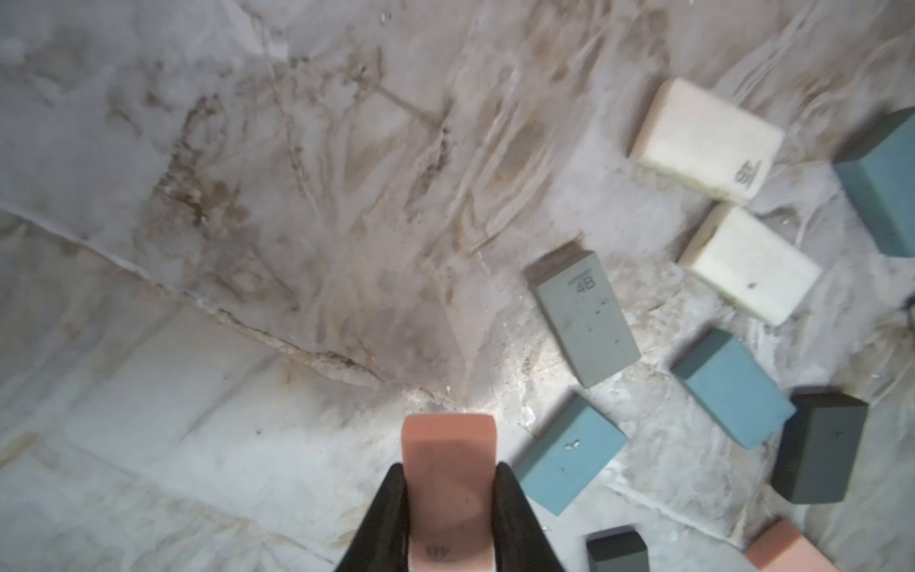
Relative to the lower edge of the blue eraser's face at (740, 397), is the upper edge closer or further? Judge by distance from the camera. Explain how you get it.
Normal (right, down, forward): (0.03, 0.19, -0.98)
Result: Closer
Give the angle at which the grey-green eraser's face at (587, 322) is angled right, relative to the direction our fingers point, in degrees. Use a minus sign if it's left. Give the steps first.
Normal (right, down, forward): (0.03, 0.20, -0.98)
Fingers: (-0.01, -0.43, 0.90)
Result: 1
